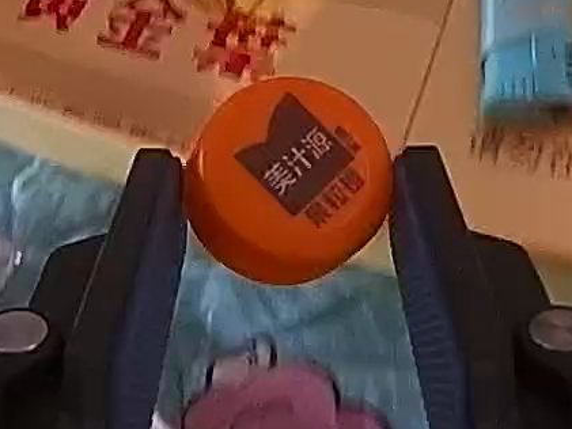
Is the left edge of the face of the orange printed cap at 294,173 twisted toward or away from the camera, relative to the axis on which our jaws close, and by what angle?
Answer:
9 deg toward the camera
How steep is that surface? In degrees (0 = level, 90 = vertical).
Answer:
19 deg
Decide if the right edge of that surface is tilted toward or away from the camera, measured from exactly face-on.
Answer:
Away from the camera
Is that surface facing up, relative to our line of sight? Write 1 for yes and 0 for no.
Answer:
1
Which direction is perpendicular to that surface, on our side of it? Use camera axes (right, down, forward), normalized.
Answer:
(0.15, -0.30, -0.94)
